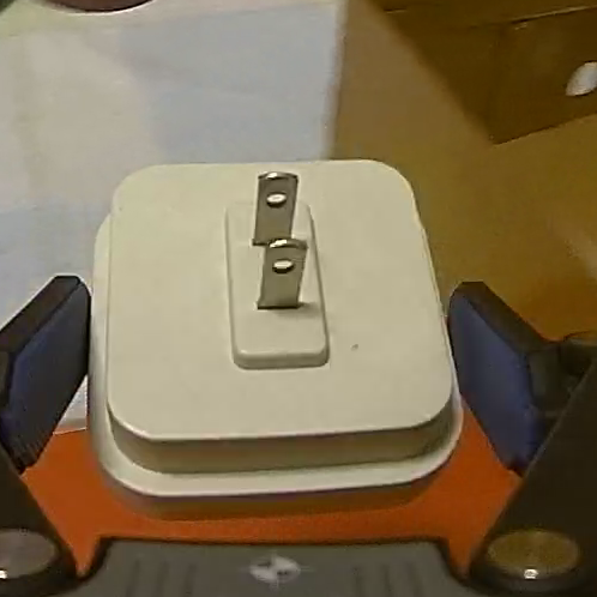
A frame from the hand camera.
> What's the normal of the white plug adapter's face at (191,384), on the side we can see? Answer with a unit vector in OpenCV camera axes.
(0.04, -0.61, -0.79)
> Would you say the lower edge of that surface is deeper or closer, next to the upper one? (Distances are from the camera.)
Closer.
